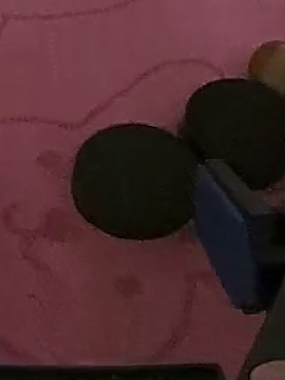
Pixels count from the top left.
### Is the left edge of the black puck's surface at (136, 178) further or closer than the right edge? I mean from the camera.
Closer.

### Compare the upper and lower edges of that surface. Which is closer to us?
The lower edge.

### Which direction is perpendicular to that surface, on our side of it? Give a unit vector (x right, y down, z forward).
(0.14, -0.58, -0.80)

